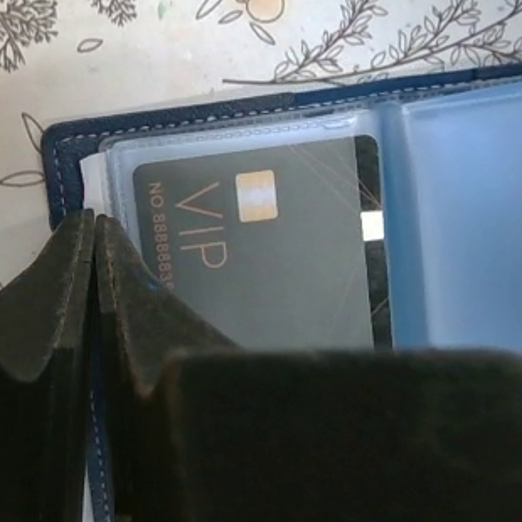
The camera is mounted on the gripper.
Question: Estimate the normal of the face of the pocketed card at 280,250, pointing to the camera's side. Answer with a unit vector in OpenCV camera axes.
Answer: x=0.25, y=0.25, z=-0.94

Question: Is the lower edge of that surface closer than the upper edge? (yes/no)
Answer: No

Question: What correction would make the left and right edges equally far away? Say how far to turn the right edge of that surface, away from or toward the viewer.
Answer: Turn it toward the viewer by 17°

